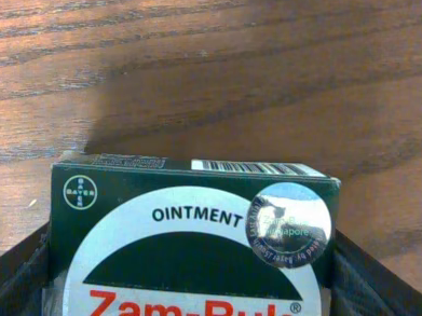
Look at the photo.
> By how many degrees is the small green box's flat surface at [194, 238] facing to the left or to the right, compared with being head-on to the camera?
0°
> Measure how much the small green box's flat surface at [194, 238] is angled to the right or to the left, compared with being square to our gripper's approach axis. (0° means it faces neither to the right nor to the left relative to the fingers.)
to the left by 1°
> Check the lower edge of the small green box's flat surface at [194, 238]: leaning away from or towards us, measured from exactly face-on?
away from us
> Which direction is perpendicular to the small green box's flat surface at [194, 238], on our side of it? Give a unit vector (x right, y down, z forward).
(0.05, 0.11, -0.99)
